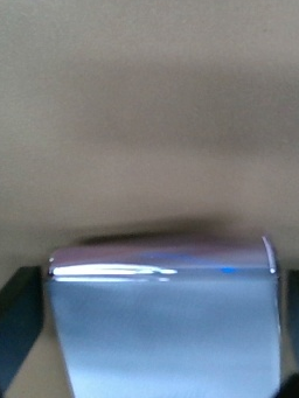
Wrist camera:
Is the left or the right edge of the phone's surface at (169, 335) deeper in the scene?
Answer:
the left edge
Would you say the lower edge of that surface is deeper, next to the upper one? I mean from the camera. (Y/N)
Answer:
Y
